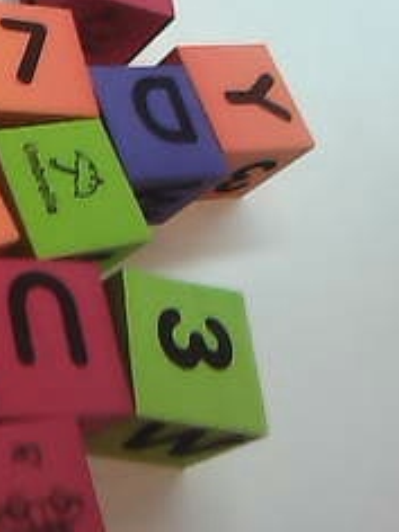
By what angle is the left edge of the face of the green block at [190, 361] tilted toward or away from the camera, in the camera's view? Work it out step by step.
Normal (right, down, forward): x=0.58, y=-0.37, z=-0.72
Result: Toward by 37 degrees
